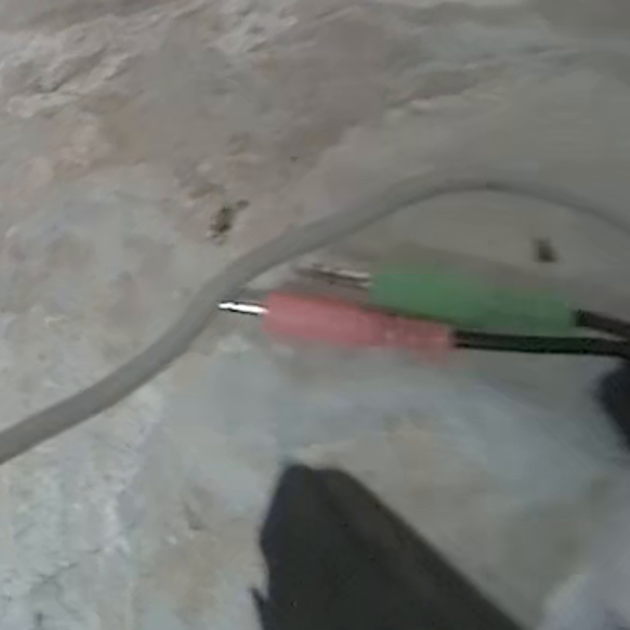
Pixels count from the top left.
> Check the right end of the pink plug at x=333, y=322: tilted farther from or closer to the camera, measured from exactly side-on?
Closer to the camera.
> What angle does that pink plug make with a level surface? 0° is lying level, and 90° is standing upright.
14 degrees.
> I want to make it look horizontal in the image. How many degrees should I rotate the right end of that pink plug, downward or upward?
Turn it 10 degrees upward.
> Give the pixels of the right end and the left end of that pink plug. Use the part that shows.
x=454, y=343 and x=222, y=302
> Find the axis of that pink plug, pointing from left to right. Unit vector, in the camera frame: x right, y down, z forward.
[0.94, 0.09, -0.33]
